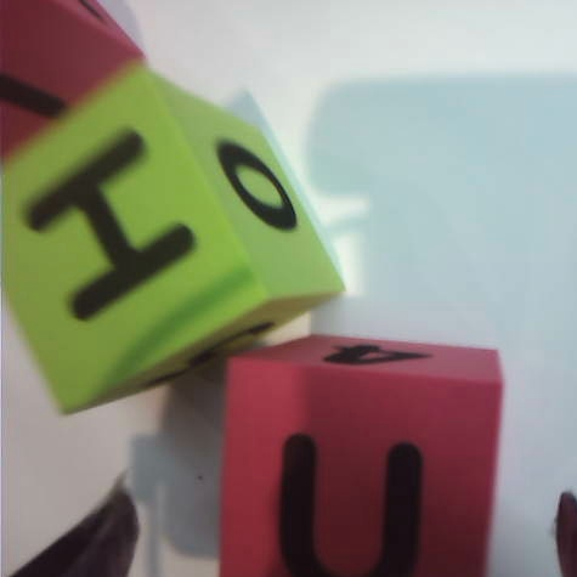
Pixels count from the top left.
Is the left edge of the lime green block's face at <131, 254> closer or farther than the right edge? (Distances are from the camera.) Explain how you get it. Normal (right, down, forward): [-0.38, 0.08, -0.92]
Result: Farther
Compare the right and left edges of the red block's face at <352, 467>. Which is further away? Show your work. Normal (right, down, forward): [-0.36, 0.04, -0.93]
Result: Left
